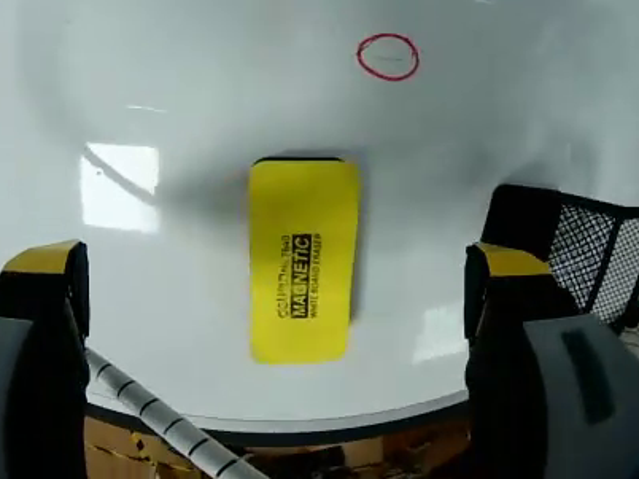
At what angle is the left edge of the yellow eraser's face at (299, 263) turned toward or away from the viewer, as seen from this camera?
4° toward
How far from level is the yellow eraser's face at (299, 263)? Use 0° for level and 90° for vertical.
3°
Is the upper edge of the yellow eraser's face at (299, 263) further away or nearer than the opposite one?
nearer
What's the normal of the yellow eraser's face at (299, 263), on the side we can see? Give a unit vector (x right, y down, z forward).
x=0.13, y=0.31, z=-0.94
